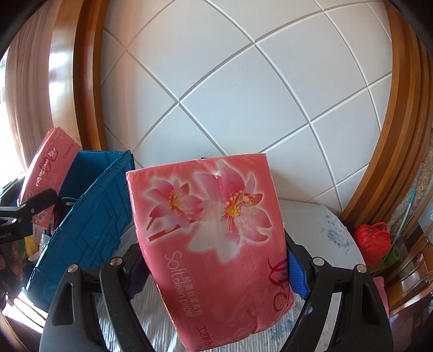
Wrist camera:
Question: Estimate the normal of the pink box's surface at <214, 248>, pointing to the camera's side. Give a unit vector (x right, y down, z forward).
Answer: x=0.22, y=-0.26, z=-0.94

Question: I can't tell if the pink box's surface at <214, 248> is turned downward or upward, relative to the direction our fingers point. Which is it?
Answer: upward

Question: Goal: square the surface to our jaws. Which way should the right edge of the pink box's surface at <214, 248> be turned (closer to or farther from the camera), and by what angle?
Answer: turn it closer to the camera by 13 degrees

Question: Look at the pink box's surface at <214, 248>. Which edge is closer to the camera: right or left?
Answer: the left edge

